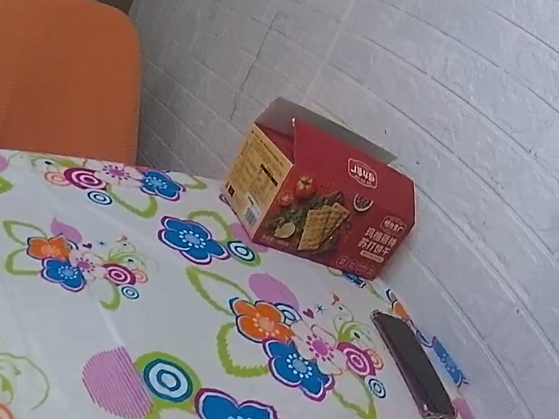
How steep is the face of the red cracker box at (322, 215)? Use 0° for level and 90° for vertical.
89°

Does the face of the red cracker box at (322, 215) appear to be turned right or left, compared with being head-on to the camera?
right

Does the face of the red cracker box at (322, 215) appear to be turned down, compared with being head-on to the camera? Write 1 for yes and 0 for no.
1

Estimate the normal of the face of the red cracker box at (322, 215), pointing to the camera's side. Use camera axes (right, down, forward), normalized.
x=0.38, y=0.52, z=-0.77

